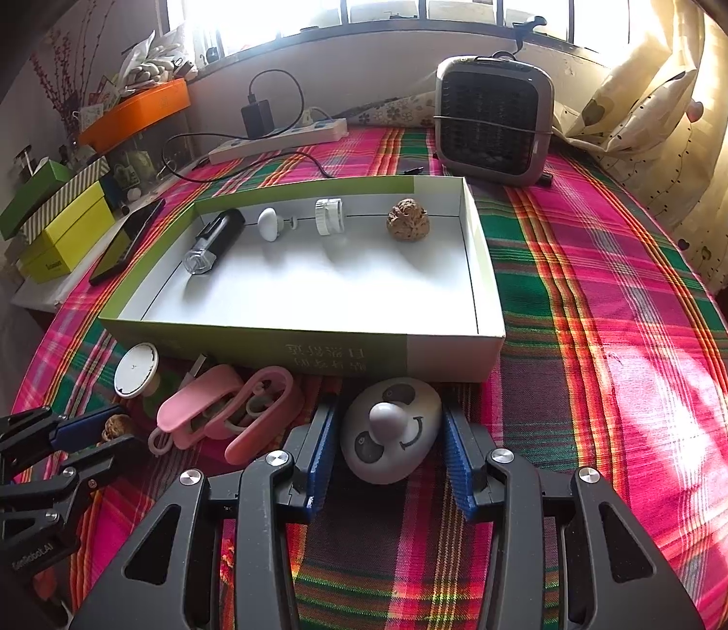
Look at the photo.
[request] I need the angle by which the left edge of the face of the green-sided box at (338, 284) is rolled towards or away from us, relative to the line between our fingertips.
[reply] 4 degrees away.
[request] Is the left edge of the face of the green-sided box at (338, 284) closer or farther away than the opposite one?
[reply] Farther away.
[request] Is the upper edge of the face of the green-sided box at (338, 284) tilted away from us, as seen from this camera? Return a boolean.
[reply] True
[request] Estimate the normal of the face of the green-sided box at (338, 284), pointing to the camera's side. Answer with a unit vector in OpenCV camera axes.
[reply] (-0.12, -0.64, -0.76)
